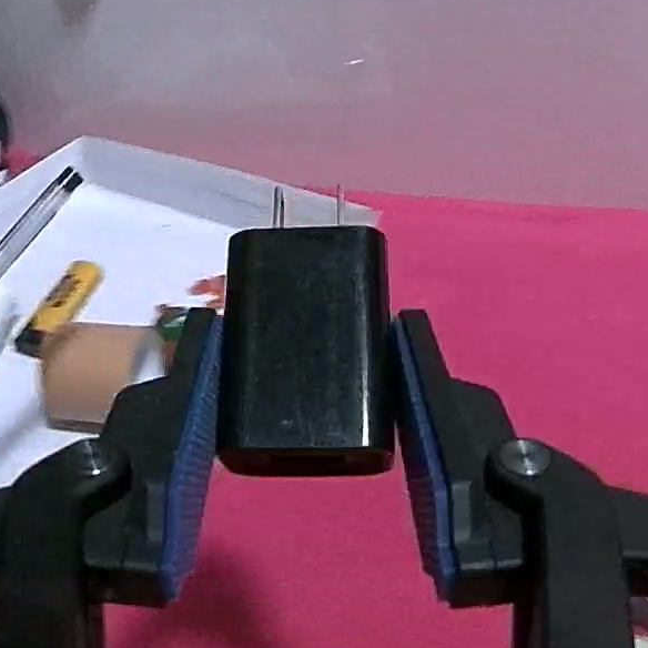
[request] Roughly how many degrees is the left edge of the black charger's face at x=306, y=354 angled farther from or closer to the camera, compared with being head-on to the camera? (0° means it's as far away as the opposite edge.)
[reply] farther by 6 degrees
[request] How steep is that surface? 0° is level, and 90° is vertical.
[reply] 21 degrees
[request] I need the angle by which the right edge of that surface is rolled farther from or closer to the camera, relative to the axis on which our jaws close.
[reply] closer by 6 degrees
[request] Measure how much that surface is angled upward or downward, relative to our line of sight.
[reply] up by 22 degrees
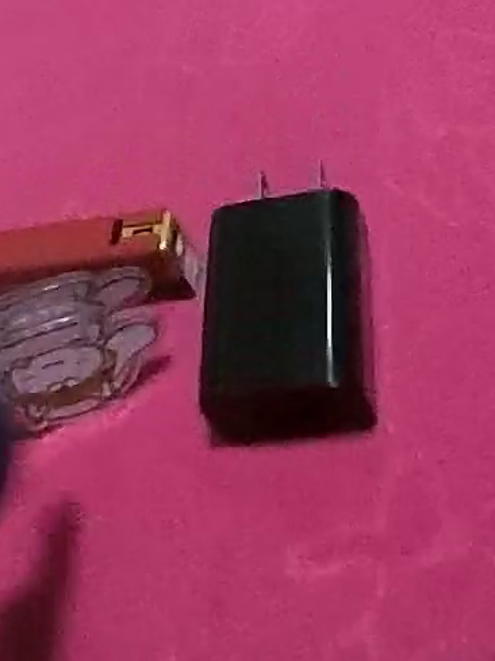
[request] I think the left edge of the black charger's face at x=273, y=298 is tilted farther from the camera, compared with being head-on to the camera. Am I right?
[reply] yes
